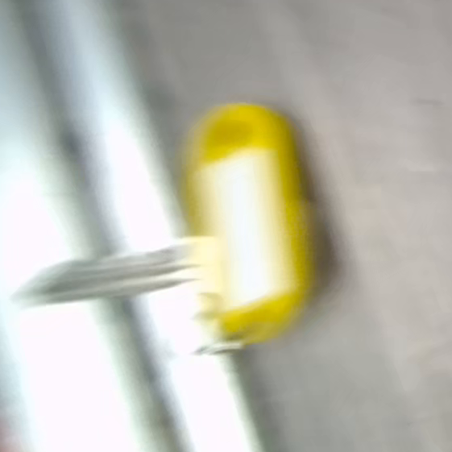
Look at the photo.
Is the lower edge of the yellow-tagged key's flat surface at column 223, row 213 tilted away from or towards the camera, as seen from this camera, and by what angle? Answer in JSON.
{"direction": "towards", "degrees": 1}

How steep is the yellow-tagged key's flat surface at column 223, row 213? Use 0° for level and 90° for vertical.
6°

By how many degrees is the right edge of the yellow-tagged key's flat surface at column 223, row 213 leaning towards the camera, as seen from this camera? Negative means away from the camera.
39

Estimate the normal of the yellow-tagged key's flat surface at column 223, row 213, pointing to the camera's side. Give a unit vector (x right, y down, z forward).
(-0.63, 0.01, -0.78)

